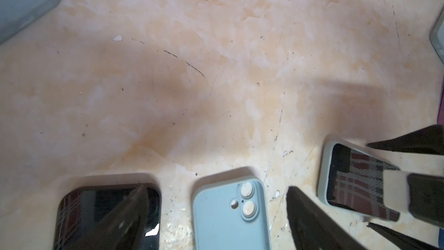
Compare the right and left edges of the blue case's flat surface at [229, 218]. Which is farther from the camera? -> Right
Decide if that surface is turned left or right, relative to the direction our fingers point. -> Right
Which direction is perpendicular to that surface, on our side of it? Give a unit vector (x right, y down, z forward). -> [0.33, 0.01, -0.95]
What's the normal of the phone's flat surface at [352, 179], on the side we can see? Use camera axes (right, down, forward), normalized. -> [0.37, 0.04, -0.93]
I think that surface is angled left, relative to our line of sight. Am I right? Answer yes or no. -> No
